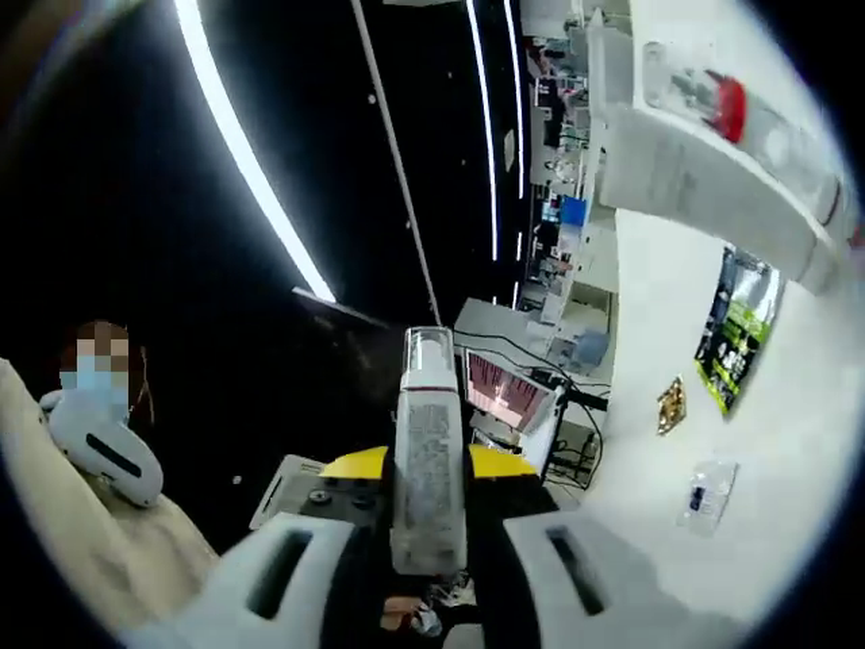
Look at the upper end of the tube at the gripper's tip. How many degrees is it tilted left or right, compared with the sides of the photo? 0°
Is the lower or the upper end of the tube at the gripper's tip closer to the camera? Lower
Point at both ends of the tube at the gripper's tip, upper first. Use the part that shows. <431, 326> and <429, 581>
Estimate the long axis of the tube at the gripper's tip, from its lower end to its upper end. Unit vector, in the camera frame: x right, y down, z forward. [0.00, -0.67, 0.74]
